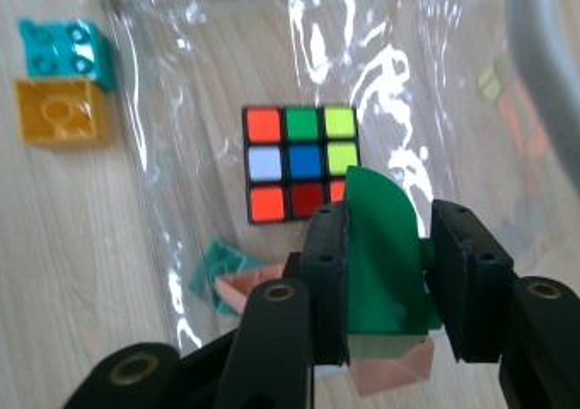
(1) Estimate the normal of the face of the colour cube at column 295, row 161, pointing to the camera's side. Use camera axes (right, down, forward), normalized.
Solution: x=0.07, y=-0.05, z=-1.00
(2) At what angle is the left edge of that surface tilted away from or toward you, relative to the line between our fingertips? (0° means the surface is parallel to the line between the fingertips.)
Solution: 14° toward me.
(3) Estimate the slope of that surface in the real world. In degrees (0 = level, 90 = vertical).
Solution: 0°.
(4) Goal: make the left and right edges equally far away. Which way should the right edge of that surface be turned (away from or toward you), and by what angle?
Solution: Turn it 5° toward me.
